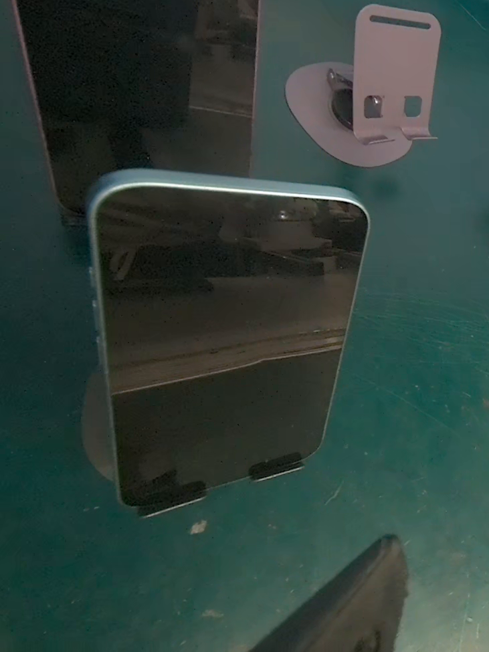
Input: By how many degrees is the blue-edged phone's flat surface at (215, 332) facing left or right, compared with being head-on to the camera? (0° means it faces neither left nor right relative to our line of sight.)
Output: 11° right
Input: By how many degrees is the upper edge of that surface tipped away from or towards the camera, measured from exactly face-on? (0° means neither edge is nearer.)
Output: 43° towards the camera
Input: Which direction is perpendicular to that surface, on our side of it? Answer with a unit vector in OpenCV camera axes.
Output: [0.17, 0.67, -0.72]
